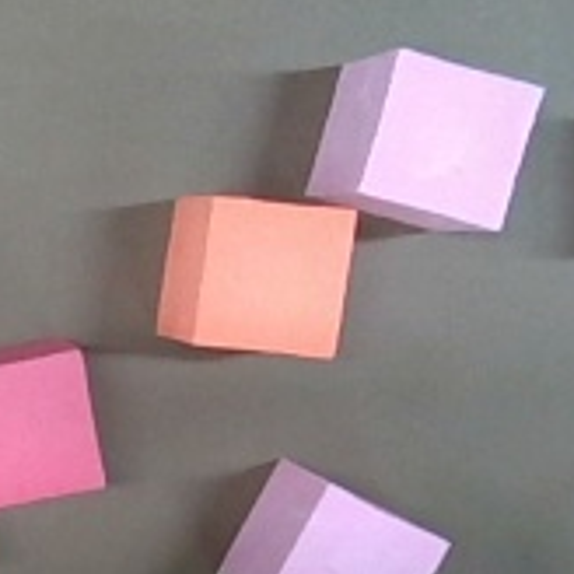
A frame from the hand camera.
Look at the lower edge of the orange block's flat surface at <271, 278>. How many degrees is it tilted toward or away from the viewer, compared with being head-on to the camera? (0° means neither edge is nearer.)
2° away from the viewer
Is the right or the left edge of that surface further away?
The right edge
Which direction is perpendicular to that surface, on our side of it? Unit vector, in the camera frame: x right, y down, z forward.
(0.35, 0.04, -0.94)
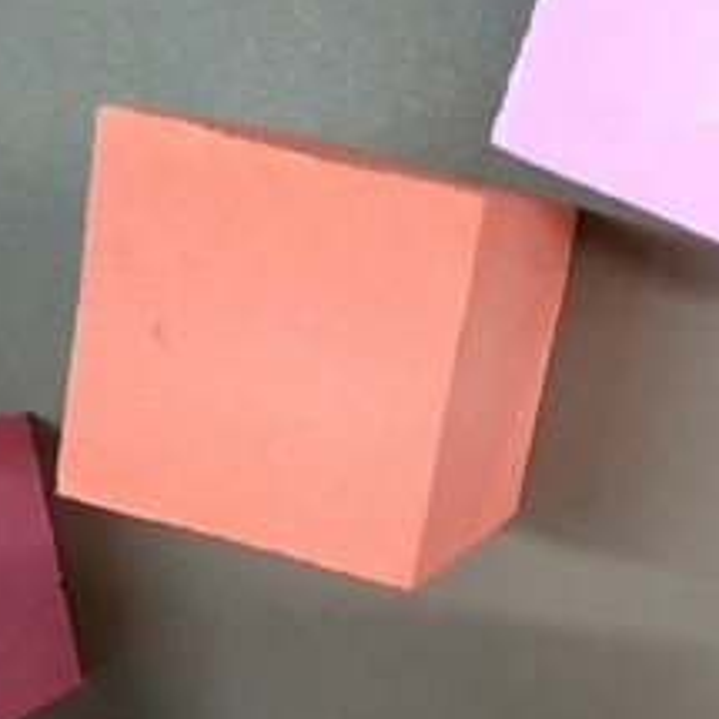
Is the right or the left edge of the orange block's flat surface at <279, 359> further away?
The left edge
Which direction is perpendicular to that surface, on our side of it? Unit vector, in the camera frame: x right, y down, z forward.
(-0.37, 0.09, -0.92)
